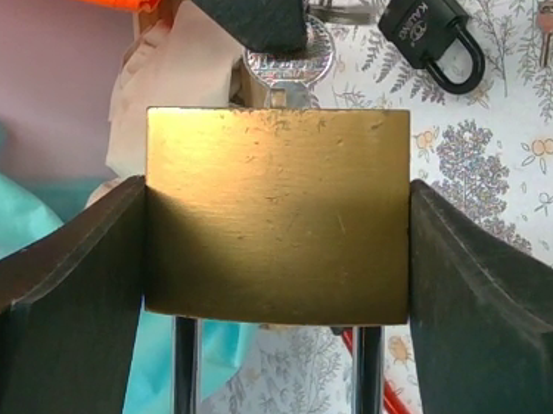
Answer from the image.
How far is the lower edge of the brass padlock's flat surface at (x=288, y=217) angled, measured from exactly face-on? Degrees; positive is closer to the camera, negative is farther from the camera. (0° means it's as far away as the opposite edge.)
-5
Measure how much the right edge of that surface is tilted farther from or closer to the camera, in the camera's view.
Closer by 6 degrees.
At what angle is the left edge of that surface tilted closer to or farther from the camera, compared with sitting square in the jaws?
Farther by 6 degrees.
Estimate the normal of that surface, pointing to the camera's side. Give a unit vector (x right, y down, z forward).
(-0.13, 0.08, -0.99)
